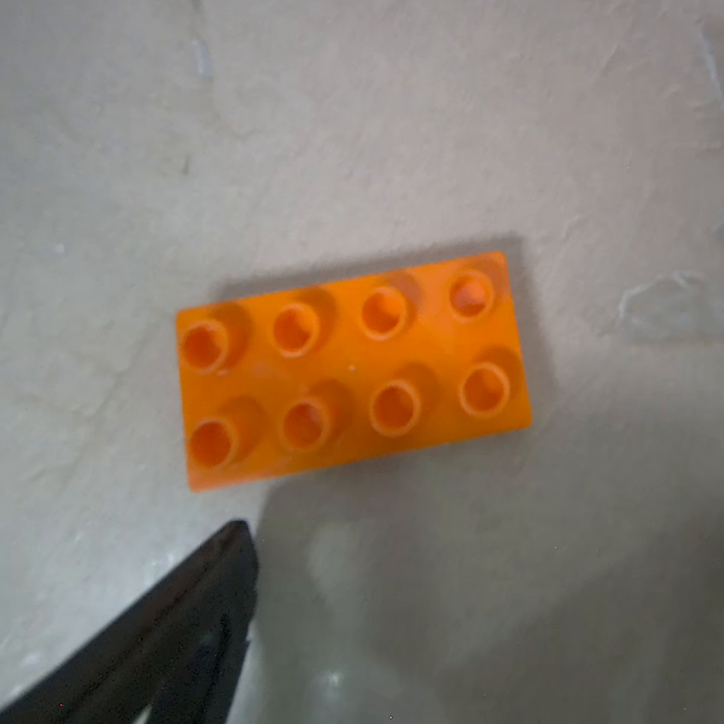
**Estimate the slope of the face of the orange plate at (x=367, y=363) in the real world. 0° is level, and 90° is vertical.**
2 degrees

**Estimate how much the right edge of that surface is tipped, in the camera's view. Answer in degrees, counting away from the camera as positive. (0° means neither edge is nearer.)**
-13

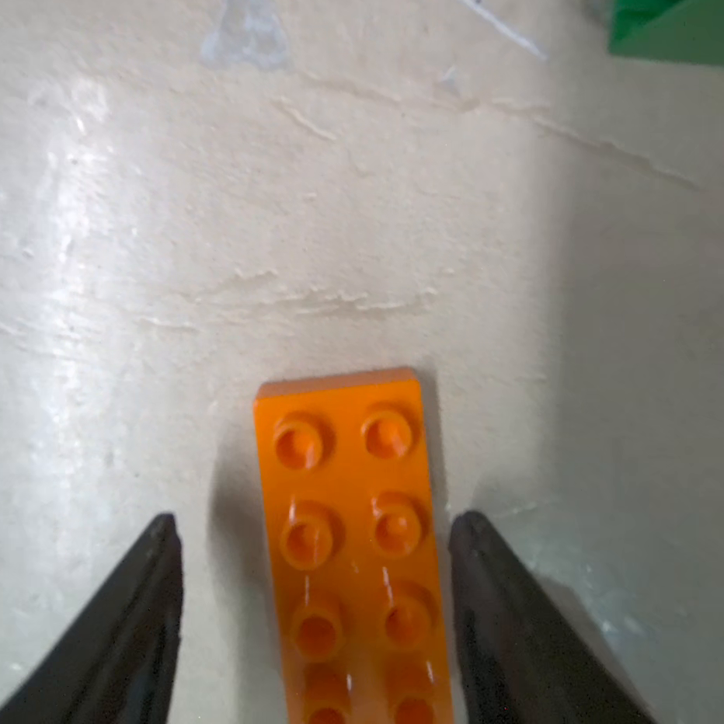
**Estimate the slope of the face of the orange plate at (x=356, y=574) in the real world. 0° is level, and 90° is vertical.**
3 degrees

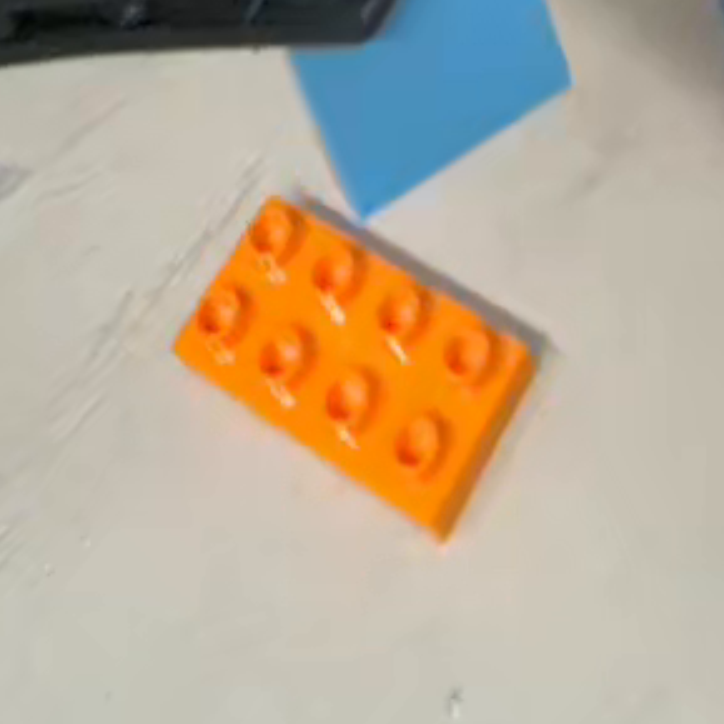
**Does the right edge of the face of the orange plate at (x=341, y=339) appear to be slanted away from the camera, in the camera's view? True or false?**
False

